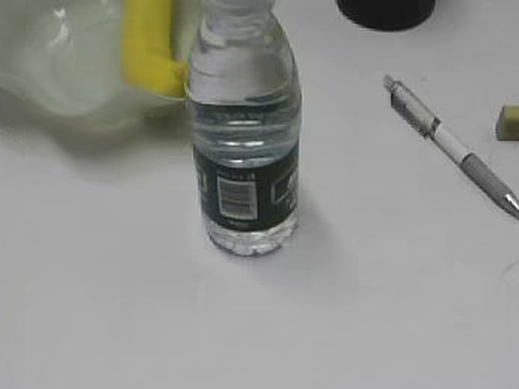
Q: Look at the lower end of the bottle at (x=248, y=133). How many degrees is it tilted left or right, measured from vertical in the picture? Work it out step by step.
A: Ends: lower (x=250, y=254); upper (x=245, y=0)
Result: 1 degree right.
